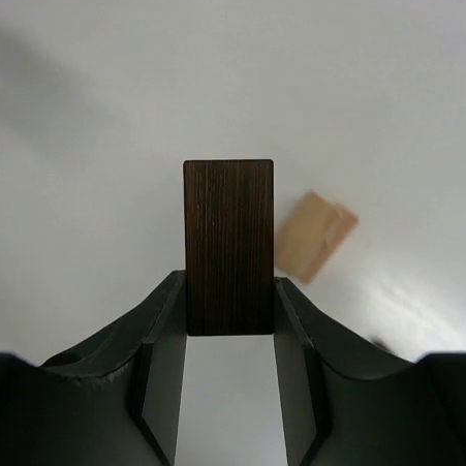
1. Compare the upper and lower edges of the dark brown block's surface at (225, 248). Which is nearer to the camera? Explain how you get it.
Normal (right, down, forward): (0.00, 0.14, -0.99)
Result: The upper edge.
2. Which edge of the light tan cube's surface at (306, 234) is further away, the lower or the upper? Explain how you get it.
Normal (right, down, forward): (-0.23, -0.18, -0.96)
Result: The upper edge.
